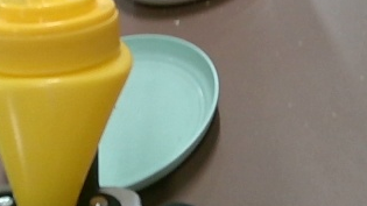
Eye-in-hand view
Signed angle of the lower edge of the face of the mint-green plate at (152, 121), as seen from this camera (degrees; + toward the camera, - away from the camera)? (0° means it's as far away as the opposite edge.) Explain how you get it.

Normal (right, down, forward): [-0.25, -0.72, -0.64]
Result: 47

